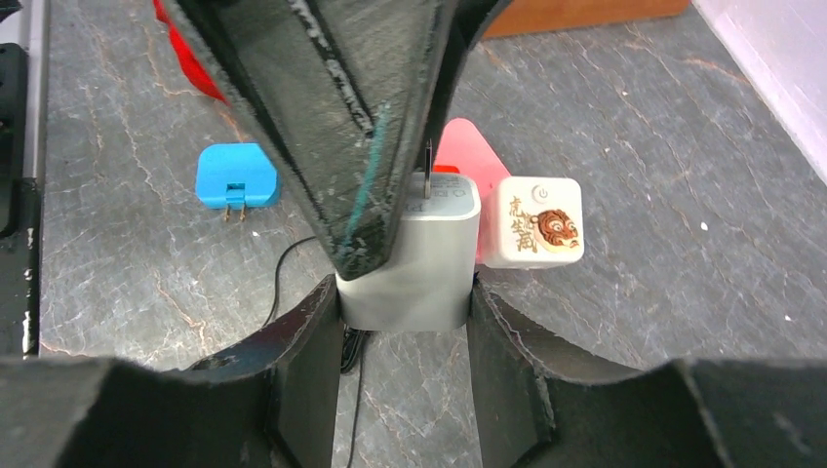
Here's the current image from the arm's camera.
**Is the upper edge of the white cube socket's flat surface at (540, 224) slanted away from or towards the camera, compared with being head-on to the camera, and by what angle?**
14° away

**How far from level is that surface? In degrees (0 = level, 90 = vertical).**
11°

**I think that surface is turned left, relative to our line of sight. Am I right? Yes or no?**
no

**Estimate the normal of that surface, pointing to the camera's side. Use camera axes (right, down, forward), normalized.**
x=0.09, y=-0.20, z=-0.98

